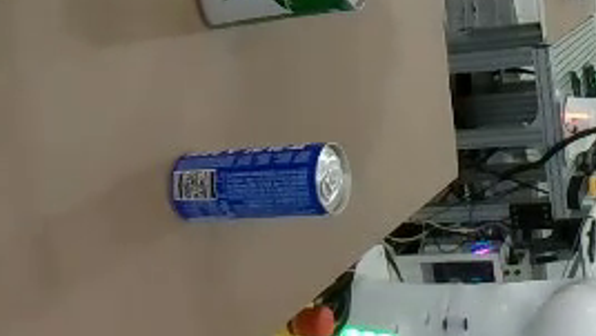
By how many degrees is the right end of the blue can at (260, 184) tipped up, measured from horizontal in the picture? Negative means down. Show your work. Ends: right (350, 181); left (169, 187)
Result: 2
